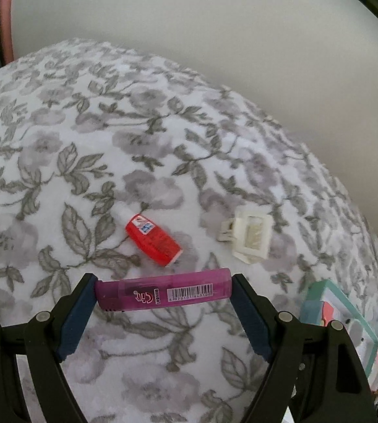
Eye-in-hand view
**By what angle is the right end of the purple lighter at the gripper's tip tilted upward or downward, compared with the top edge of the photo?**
7° up.

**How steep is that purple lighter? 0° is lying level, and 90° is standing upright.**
10°.

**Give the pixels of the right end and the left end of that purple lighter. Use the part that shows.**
(232, 281) and (94, 298)

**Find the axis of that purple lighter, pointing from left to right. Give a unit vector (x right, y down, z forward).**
(0.98, -0.11, 0.18)

